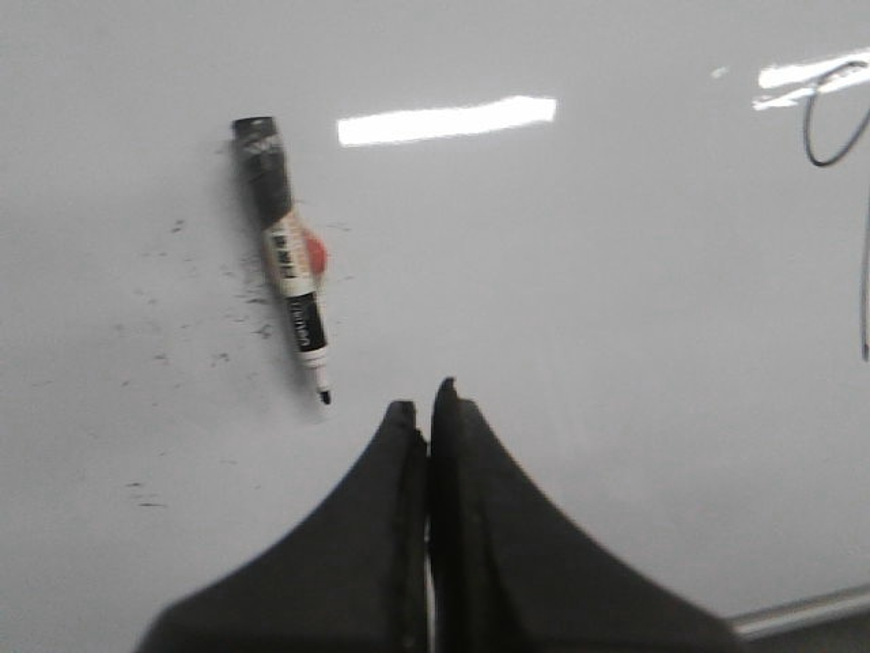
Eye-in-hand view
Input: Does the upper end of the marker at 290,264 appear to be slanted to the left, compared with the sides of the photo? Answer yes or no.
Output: yes
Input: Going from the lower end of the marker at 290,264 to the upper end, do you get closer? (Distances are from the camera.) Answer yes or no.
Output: yes
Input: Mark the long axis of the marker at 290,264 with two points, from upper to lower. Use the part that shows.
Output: 250,117 and 327,404
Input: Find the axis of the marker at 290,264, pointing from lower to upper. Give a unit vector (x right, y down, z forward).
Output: (-0.19, -0.92, -0.33)
